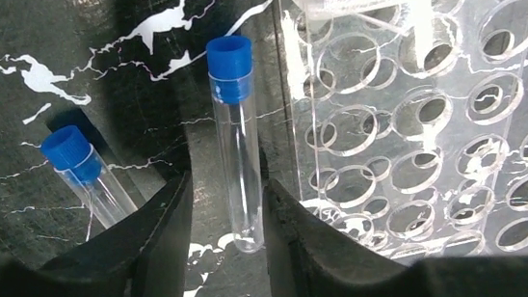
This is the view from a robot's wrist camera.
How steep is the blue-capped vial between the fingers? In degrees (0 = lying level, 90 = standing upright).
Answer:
7 deg.
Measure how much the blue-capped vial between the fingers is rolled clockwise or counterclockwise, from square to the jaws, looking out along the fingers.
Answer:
Counterclockwise by 6 deg.
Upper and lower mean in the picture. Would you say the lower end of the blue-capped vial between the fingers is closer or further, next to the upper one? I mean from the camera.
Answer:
Further.
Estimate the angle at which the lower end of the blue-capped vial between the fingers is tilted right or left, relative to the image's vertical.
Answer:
Right by 7 deg.
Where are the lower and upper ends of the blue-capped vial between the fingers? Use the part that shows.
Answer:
<251, 252> and <225, 36>
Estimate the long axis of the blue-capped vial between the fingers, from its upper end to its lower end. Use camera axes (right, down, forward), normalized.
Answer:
[0.05, 0.74, 0.67]
